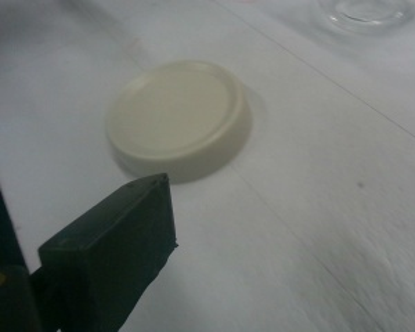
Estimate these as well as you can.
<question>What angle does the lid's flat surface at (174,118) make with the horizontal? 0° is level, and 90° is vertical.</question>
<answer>1°</answer>
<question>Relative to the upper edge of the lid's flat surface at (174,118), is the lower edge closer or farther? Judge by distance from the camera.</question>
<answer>closer</answer>
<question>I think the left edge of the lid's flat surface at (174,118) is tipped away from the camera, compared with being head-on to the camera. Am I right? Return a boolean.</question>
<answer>true</answer>
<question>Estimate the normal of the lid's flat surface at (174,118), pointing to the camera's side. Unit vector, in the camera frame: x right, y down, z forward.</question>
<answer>(-0.27, -0.54, -0.79)</answer>
